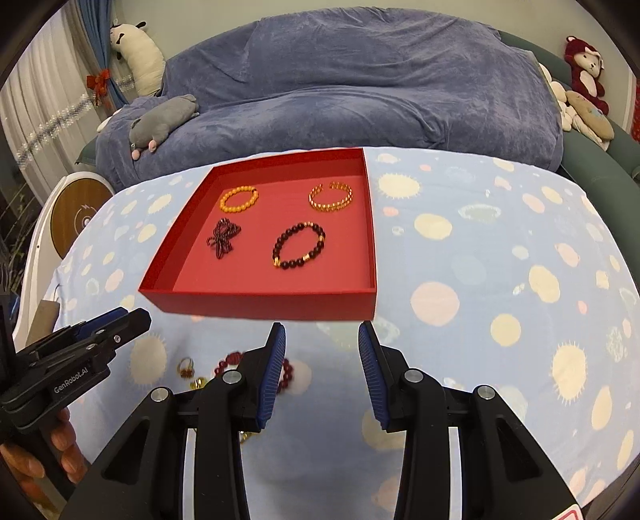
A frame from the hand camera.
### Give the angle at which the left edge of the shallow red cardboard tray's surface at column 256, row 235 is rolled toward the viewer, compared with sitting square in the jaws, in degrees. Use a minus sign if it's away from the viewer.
-8

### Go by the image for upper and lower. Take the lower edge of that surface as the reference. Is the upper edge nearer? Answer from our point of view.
no

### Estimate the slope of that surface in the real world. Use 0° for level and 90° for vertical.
1°

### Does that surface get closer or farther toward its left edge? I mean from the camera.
farther

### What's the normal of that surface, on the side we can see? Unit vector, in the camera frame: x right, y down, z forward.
[-0.14, -0.62, -0.77]

